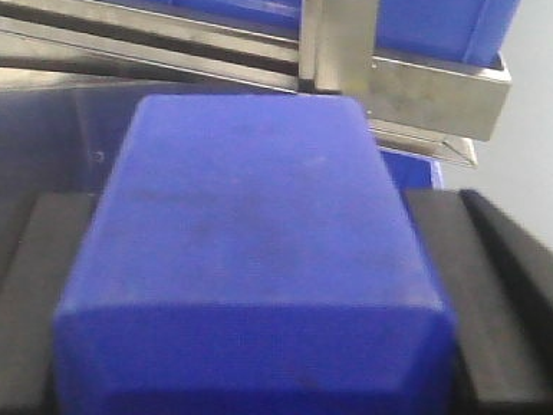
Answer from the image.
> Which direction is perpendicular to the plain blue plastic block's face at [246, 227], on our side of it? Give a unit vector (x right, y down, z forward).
(-0.01, -0.82, -0.57)
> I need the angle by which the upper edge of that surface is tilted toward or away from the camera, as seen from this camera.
54° away
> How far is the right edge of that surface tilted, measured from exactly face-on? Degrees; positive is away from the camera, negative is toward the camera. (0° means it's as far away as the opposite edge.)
-2
